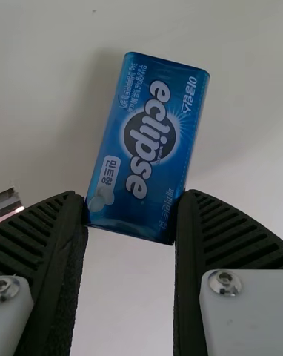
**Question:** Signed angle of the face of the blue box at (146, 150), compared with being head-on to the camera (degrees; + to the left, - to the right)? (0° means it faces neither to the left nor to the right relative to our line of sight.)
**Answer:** -2

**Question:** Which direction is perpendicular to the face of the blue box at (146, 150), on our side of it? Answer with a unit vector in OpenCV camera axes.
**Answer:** [0.01, -0.04, -1.00]

